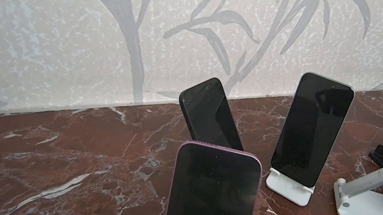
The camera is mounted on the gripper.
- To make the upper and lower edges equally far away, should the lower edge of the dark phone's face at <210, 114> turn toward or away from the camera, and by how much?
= Turn it 7 deg away from the camera
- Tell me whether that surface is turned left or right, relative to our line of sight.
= Right
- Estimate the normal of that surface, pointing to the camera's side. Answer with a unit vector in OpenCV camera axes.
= x=0.64, y=-0.11, z=-0.76
